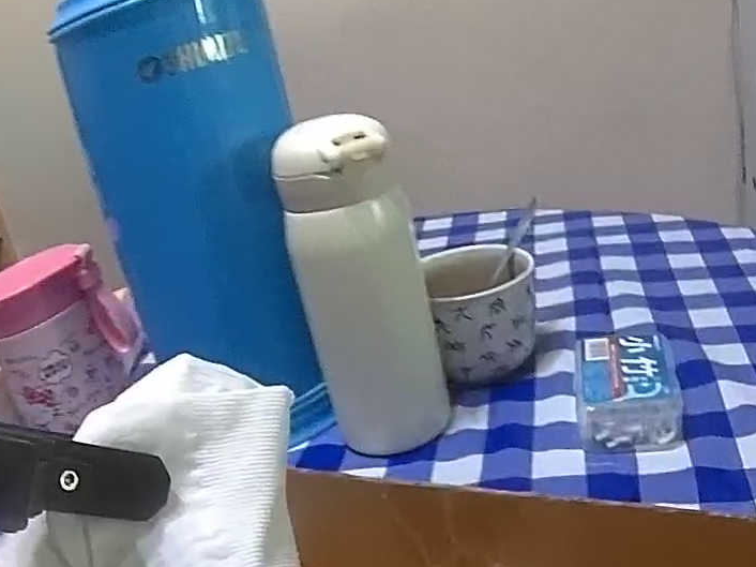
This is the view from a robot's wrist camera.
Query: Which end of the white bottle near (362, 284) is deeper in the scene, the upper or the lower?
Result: lower
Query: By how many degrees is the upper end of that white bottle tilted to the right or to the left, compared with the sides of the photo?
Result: 12° left
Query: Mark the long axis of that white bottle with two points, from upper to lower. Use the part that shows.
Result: (328, 115) and (400, 453)
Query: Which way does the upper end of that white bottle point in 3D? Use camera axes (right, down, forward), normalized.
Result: x=-0.19, y=-0.92, z=-0.34
